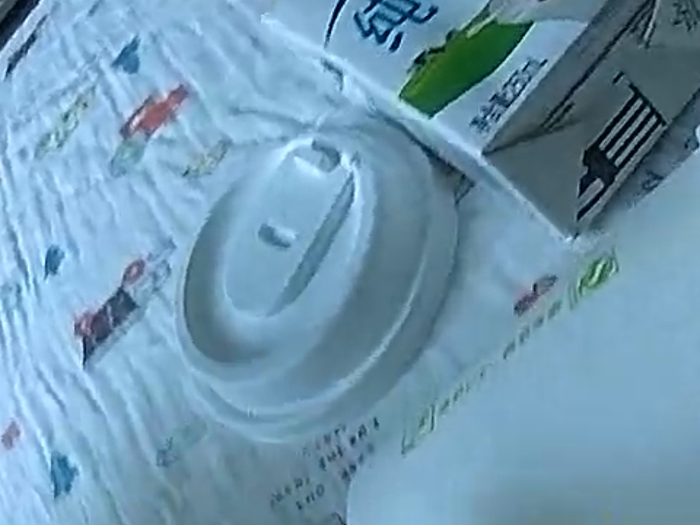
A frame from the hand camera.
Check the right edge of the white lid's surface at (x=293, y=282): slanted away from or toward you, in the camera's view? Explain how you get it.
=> Normal (right, down, forward): x=-0.63, y=-0.36, z=-0.69
Result: Toward me.
